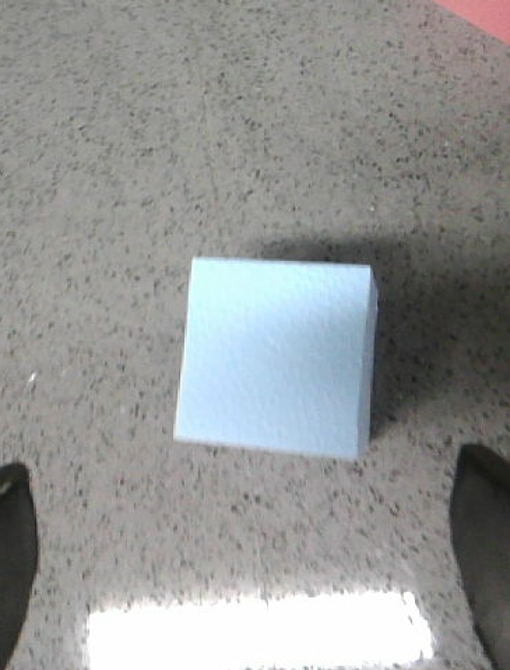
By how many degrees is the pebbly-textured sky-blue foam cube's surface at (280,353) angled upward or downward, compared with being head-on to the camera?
6 deg up.
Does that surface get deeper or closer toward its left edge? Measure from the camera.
Deeper.
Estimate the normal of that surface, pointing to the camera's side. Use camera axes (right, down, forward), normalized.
(-0.22, -0.13, -0.97)
